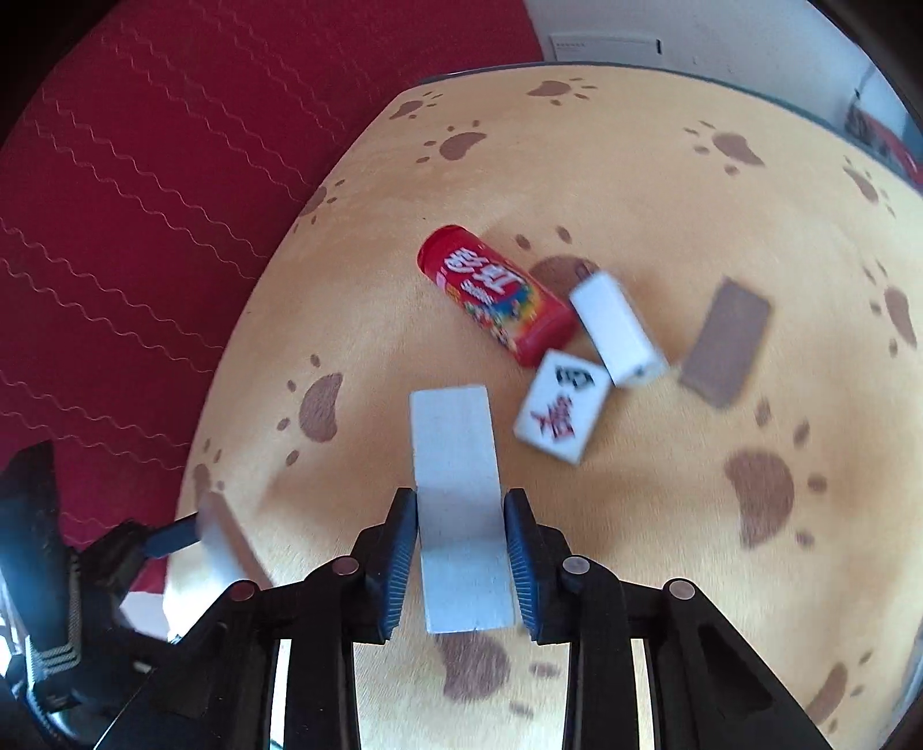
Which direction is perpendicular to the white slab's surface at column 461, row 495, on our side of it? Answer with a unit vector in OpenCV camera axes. [-0.05, -0.45, -0.89]
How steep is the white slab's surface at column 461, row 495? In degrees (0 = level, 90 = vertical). 19 deg.
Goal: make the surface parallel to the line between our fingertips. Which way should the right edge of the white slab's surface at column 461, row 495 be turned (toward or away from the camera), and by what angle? Turn it away from the camera by 3 deg.
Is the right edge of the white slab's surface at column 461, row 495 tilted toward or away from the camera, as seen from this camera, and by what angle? Toward by 3 deg.
